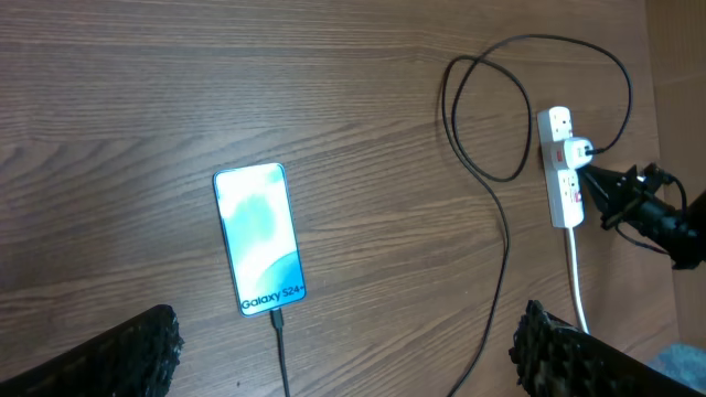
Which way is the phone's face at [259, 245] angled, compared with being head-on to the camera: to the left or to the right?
Right.
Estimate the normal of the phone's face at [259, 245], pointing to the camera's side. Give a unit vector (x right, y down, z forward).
[0.42, -0.02, -0.91]
